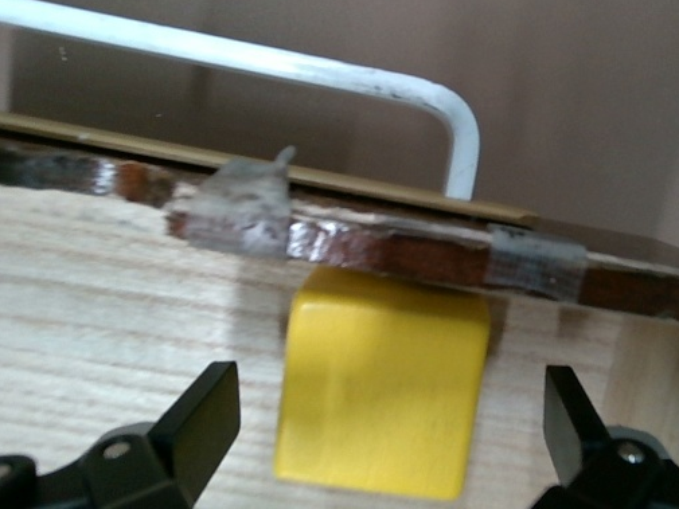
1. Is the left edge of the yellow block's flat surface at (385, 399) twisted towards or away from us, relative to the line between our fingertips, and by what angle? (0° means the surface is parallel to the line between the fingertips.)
2° towards
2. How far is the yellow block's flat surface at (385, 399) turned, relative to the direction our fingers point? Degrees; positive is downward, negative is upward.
2
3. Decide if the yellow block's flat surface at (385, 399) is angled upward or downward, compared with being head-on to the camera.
down
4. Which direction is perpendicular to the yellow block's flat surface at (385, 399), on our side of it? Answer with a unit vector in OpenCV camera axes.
(-0.13, 0.27, -0.96)
